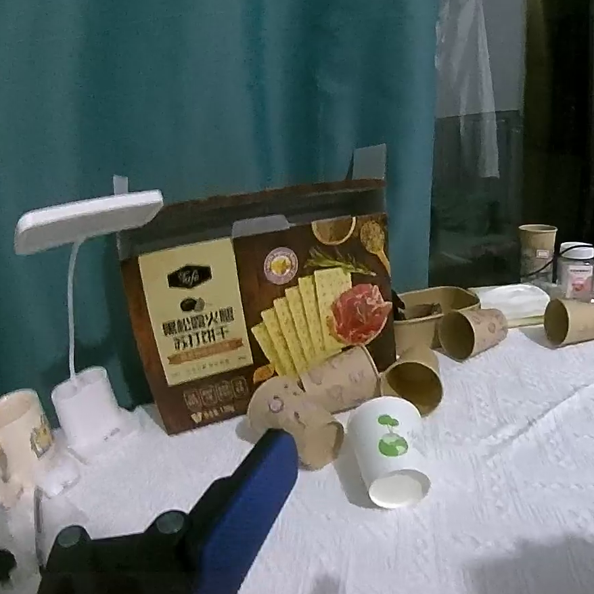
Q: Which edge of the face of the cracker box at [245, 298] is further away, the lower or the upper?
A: Lower
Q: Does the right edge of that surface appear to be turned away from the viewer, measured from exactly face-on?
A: Yes
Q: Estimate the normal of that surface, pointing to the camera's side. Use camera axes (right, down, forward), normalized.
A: (0.28, 0.23, -0.93)
